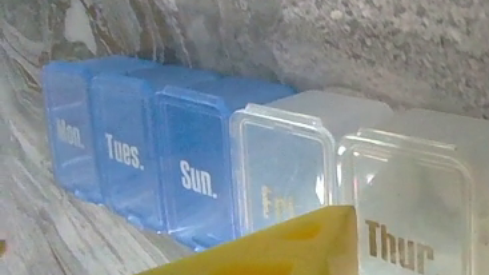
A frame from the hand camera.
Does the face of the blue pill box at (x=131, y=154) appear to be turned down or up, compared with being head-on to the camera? Down.
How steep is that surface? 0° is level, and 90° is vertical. 4°.
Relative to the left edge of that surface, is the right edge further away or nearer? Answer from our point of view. Nearer.
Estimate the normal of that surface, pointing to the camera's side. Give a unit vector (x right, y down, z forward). x=-0.75, y=0.23, z=-0.62
